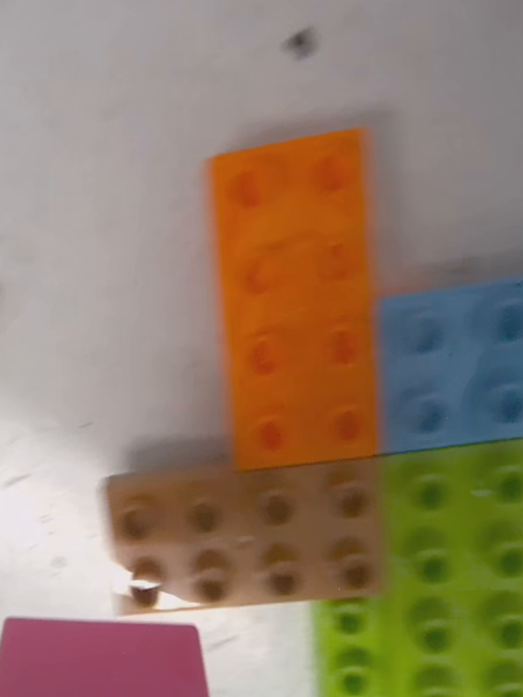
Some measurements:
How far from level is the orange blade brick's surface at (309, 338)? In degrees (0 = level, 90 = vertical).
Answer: 7°
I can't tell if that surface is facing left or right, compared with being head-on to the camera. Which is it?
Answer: right
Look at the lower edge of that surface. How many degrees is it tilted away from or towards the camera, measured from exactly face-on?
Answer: away by 4°
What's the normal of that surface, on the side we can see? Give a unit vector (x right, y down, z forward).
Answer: [0.13, 0.08, -0.99]
